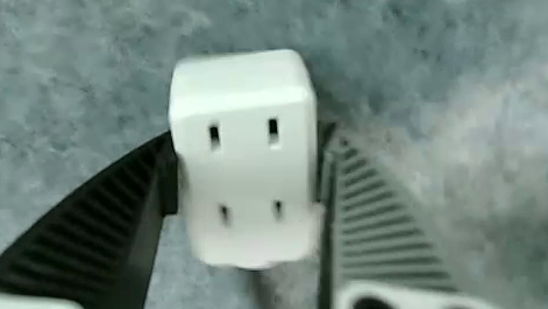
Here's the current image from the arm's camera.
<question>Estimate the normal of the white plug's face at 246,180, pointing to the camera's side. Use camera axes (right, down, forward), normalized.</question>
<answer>x=0.05, y=0.60, z=-0.80</answer>
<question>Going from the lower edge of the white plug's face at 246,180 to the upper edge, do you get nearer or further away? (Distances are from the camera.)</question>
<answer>nearer</answer>
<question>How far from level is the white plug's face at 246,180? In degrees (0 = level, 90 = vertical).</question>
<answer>2 degrees</answer>
